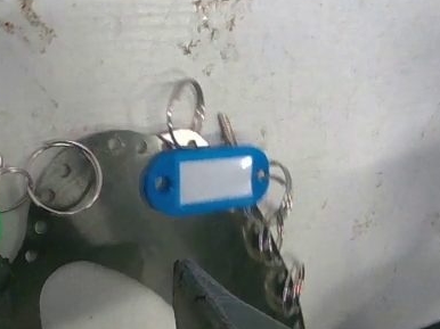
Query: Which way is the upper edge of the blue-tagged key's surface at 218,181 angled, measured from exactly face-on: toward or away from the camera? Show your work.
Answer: Normal (right, down, forward): (0.65, 0.21, -0.74)
Result: toward
